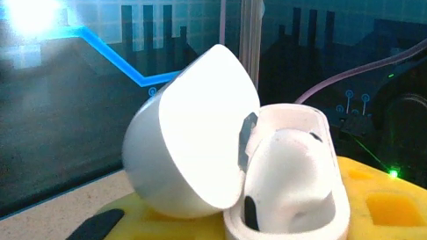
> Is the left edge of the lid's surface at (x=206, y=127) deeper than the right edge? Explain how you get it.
Normal (right, down, forward): x=0.75, y=-0.40, z=-0.53
Result: nope
